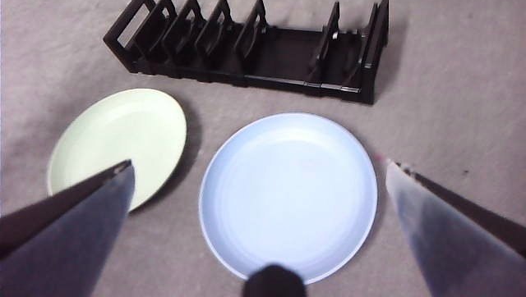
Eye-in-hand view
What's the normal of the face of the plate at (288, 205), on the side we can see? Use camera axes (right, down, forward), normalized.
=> [-0.25, -0.47, -0.85]
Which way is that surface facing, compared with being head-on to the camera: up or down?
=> up
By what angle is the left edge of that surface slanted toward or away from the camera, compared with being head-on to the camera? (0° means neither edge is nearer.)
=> away by 12°
